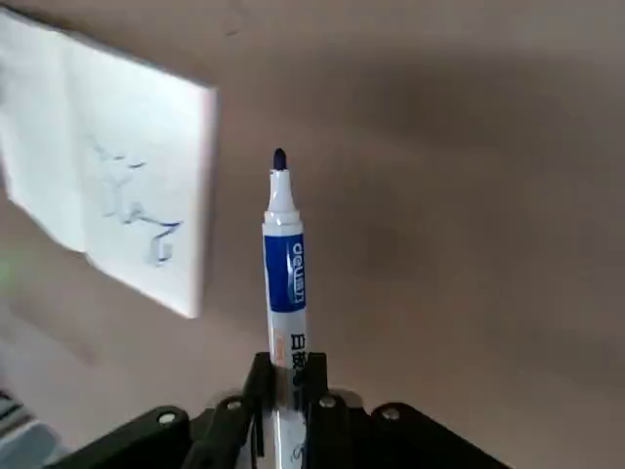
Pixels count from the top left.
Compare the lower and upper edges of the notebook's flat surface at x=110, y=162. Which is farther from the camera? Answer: Lower
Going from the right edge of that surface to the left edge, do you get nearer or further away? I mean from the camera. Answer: Further away
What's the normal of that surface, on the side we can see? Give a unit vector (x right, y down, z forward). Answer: [-0.45, 0.37, -0.81]
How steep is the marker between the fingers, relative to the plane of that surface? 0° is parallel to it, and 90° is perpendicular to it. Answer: 12 degrees
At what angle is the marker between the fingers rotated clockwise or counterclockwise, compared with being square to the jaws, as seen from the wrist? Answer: CCW by 1 degree
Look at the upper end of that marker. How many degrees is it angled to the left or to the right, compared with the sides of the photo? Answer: Left by 2 degrees
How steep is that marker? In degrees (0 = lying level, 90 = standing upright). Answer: 12 degrees
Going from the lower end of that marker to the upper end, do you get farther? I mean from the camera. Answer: Nope
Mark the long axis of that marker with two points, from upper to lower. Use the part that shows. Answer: x=279, y=148 and x=293, y=468
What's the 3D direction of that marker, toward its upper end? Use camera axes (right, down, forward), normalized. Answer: [-0.03, -0.98, -0.17]
